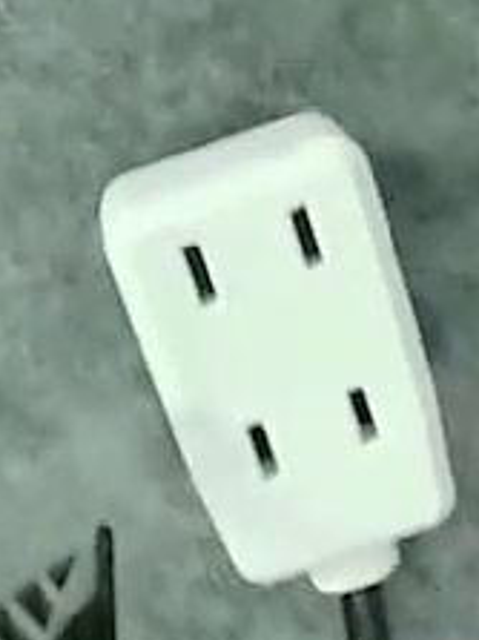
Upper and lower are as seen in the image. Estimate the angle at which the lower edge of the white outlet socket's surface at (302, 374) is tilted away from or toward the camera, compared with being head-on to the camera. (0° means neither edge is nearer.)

Away from the camera by 21 degrees

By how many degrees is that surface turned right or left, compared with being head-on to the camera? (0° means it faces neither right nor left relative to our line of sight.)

Right by 6 degrees

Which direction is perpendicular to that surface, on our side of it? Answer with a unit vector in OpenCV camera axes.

[0.05, 0.31, -0.95]

